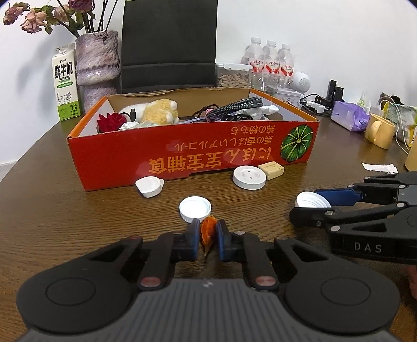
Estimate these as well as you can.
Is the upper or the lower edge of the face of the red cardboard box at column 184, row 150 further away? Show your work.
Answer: Normal (right, down, forward): x=0.28, y=0.58, z=-0.77
Result: The lower edge
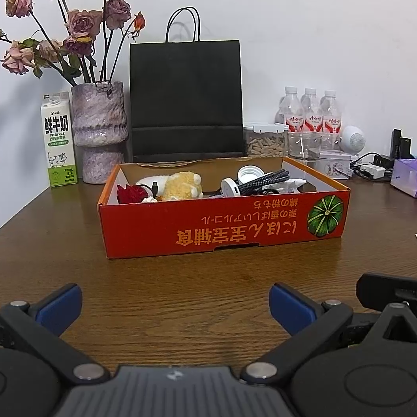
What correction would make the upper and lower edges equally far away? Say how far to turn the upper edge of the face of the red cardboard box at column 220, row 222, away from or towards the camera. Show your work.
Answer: Normal (right, down, forward): x=0.19, y=0.40, z=-0.90
Result: Turn it 27° away from the camera
